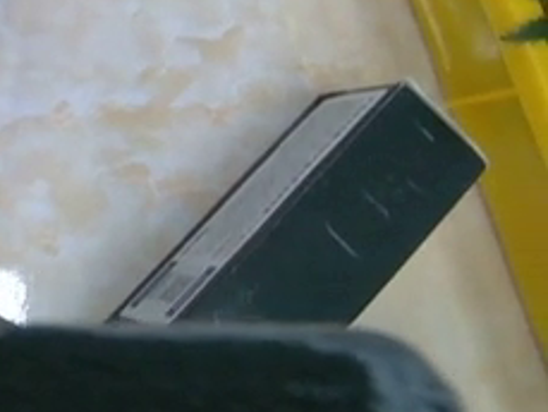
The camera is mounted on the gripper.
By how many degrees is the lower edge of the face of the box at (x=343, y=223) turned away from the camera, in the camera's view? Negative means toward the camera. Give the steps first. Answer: Normal (right, down, forward): [0.46, -0.09, -0.88]
Result: -5
